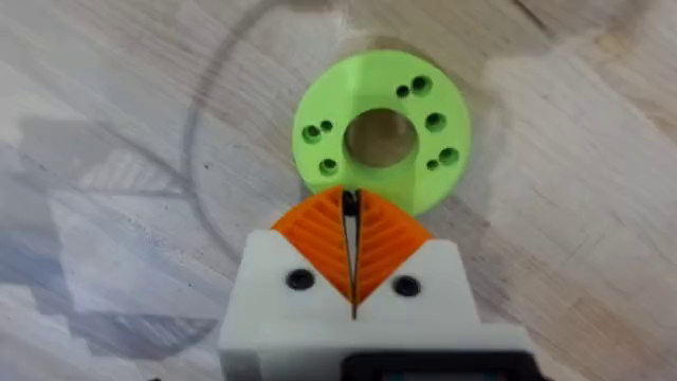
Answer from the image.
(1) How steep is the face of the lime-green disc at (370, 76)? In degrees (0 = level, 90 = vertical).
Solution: 1°
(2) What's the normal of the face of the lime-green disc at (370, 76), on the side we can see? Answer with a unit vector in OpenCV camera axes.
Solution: x=-0.08, y=0.39, z=-0.92
